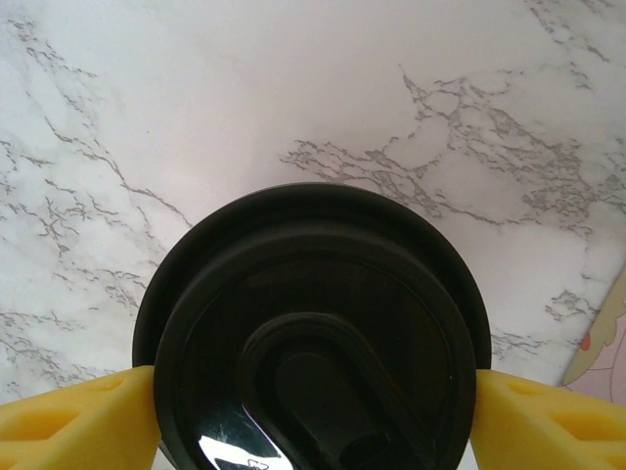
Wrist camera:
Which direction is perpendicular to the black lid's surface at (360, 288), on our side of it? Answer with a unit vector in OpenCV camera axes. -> (-0.03, 0.06, -1.00)
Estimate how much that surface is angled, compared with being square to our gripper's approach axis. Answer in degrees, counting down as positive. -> -20
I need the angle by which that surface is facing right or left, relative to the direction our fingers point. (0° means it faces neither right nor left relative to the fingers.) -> 1° left
